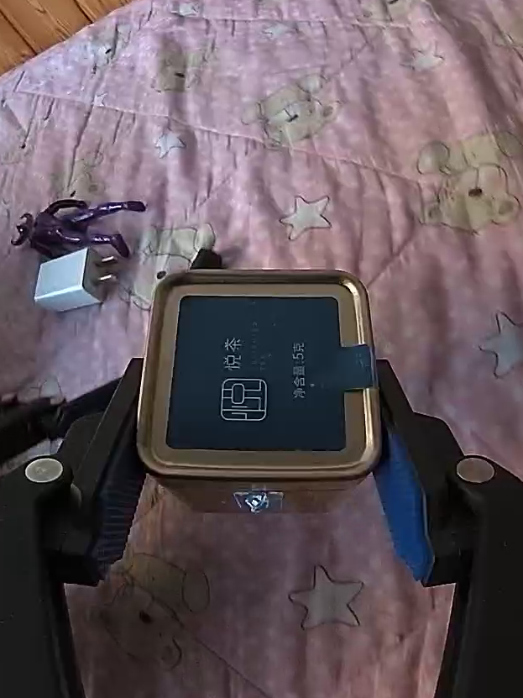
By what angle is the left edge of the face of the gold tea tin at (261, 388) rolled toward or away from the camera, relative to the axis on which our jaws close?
2° away
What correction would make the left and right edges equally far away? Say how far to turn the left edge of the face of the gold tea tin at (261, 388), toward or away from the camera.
Turn it 2° toward the camera
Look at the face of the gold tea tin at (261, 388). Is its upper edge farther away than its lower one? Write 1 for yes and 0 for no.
1
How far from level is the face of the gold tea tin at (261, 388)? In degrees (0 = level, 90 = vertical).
21°
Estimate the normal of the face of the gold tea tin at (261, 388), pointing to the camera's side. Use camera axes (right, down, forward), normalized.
[-0.03, -0.42, -0.91]
